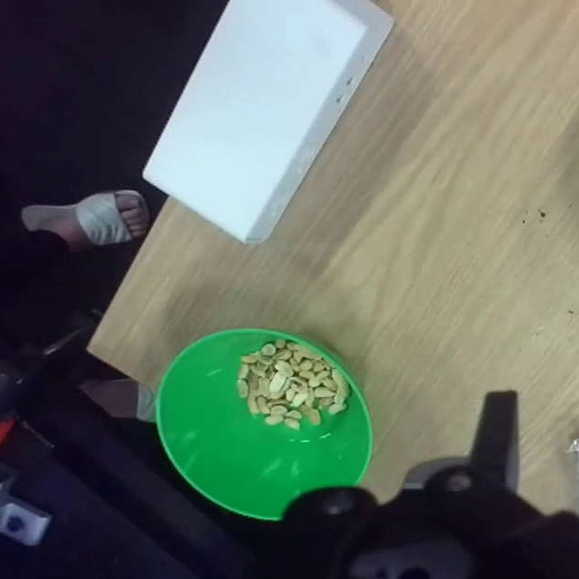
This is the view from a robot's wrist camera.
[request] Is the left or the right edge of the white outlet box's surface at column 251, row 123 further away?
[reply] The left edge.
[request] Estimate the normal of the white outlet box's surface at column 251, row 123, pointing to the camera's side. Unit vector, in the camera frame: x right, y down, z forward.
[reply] (-0.37, 0.28, -0.89)
